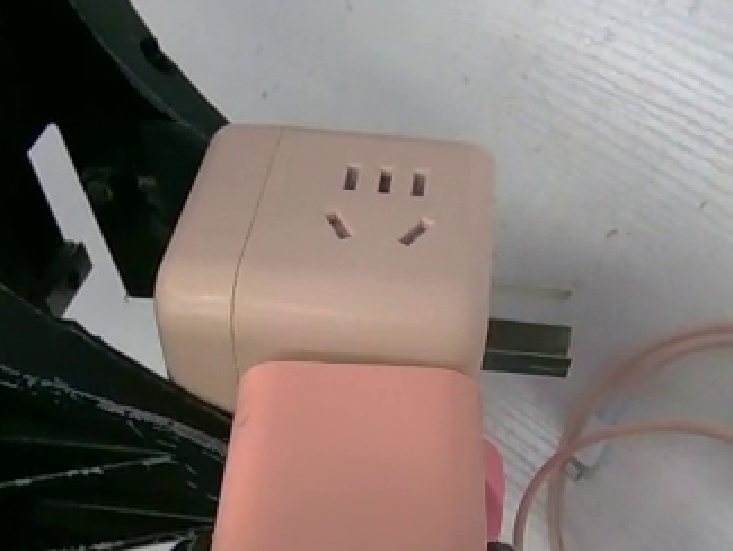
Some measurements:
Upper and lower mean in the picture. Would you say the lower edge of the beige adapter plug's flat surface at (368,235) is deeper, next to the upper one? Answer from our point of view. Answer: no
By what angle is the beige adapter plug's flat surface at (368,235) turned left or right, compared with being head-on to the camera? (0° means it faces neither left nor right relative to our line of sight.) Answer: 2 degrees right
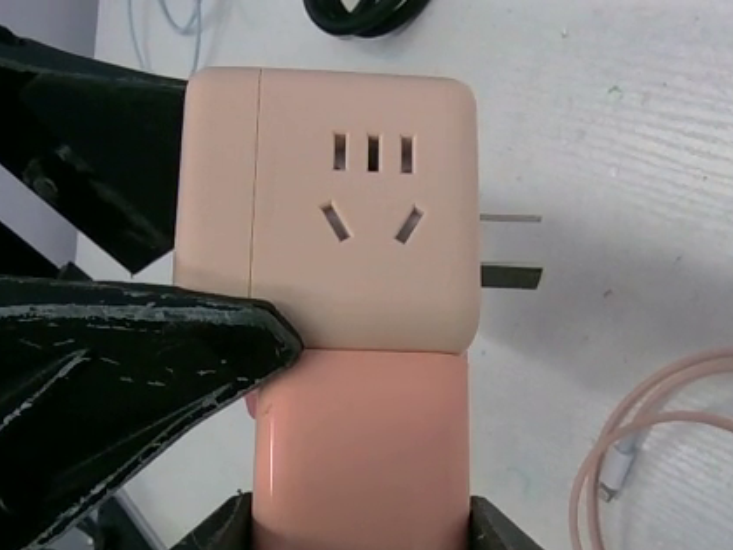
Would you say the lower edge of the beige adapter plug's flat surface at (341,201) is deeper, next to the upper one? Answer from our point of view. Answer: no
